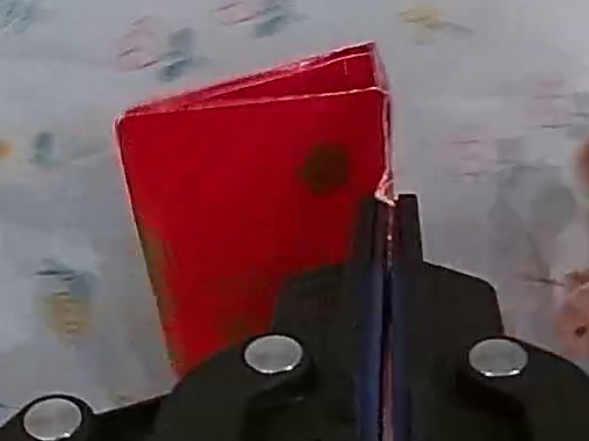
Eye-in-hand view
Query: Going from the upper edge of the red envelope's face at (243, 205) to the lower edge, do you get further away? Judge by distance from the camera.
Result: yep
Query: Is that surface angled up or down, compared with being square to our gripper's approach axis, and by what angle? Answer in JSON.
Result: {"direction": "up", "degrees": 7}
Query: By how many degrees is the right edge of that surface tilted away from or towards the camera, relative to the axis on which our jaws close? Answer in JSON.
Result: {"direction": "away", "degrees": 4}
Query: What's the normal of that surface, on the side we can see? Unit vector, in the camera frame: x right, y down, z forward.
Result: (-0.05, 0.40, -0.92)
